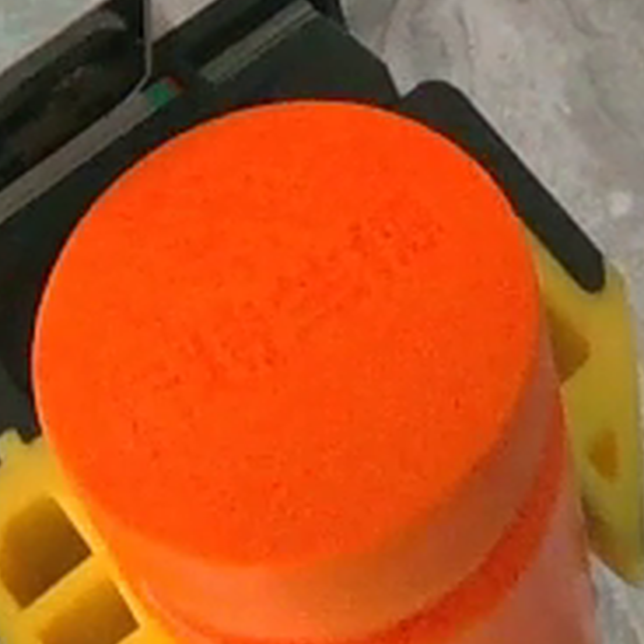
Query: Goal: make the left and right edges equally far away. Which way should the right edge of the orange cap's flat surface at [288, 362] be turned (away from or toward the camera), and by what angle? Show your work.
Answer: Normal (right, down, forward): x=-0.14, y=-0.49, z=-0.86
Result: Turn it away from the camera by 10°.
